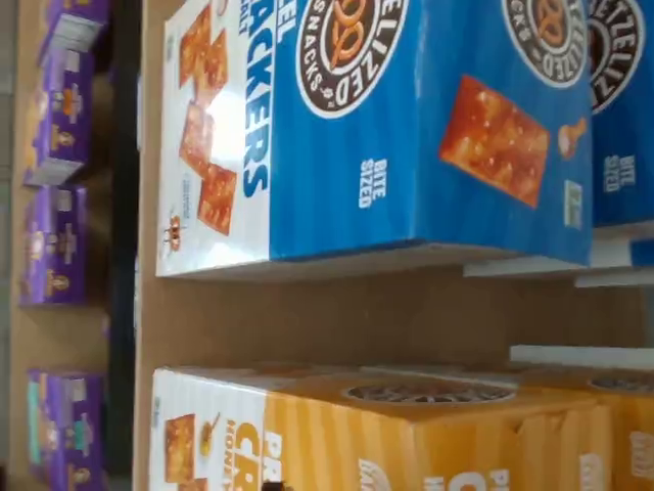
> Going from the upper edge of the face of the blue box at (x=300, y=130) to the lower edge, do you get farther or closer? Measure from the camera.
closer
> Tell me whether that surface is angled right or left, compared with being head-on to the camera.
left
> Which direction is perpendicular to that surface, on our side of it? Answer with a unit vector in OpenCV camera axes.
x=-0.82, y=-0.11, z=-0.55
